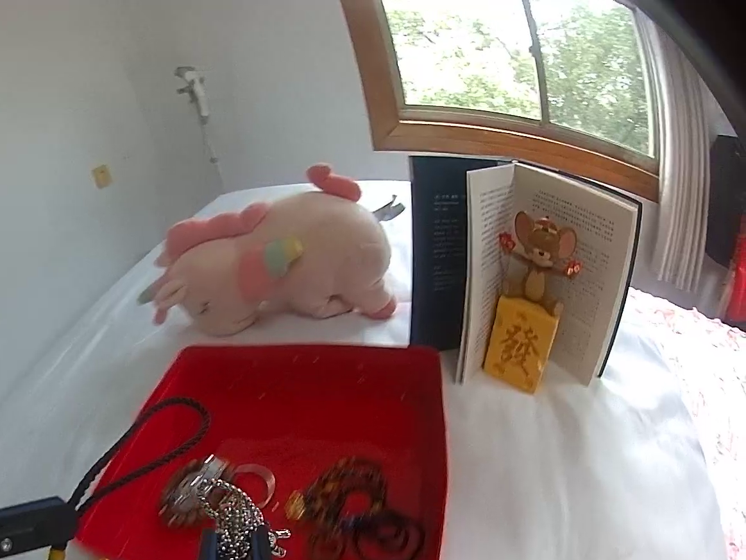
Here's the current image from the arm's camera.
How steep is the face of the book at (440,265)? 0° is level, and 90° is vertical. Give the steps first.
Normal (right, down, forward): [0.37, 0.39, -0.84]
Up: [-0.05, -0.89, -0.46]
Result: 89 degrees
